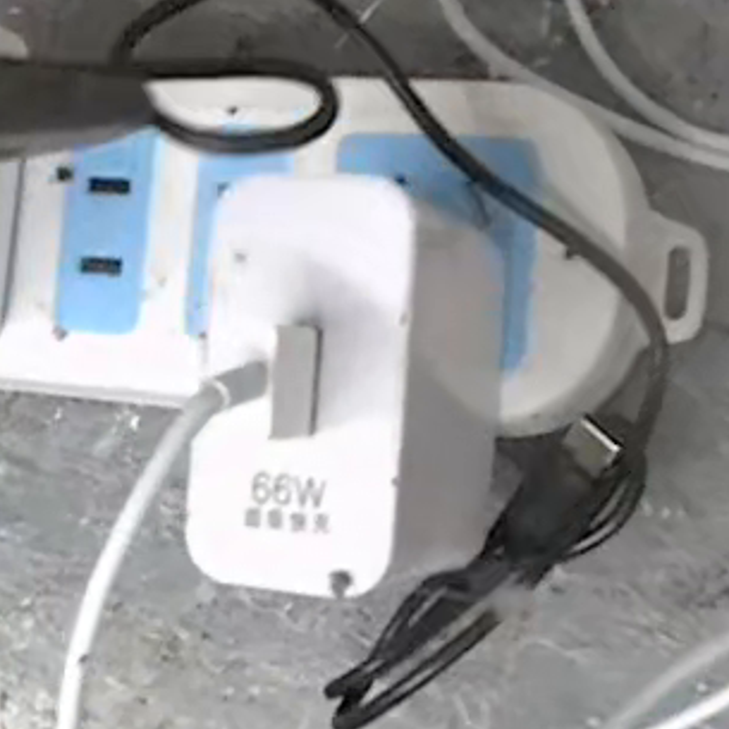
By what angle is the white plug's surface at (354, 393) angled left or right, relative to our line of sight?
left by 16 degrees

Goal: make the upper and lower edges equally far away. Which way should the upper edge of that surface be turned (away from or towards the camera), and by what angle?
turn it towards the camera by 2 degrees

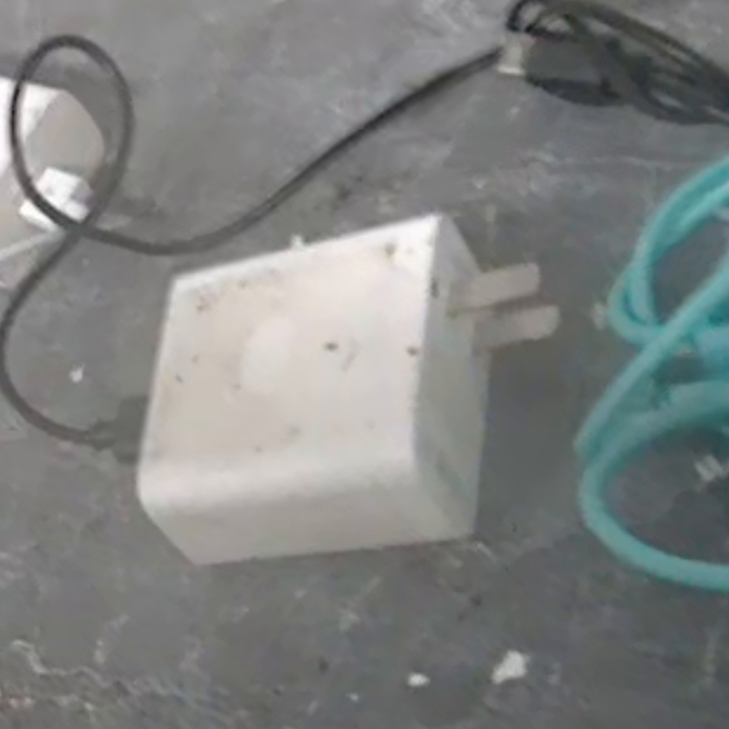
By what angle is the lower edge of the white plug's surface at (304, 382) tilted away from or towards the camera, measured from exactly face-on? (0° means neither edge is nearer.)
towards by 36 degrees

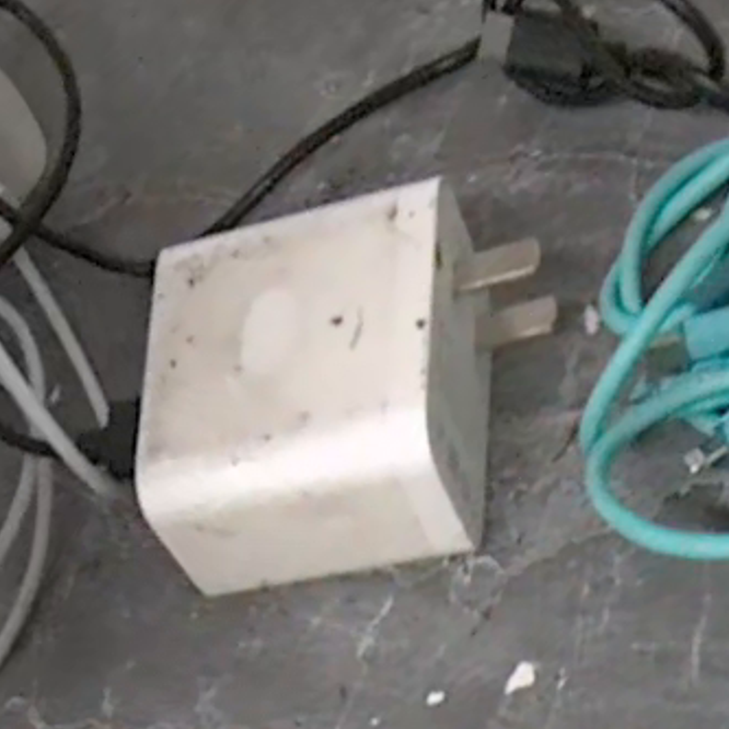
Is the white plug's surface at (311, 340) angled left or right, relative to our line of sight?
left

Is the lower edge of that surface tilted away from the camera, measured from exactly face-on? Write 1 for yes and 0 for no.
0

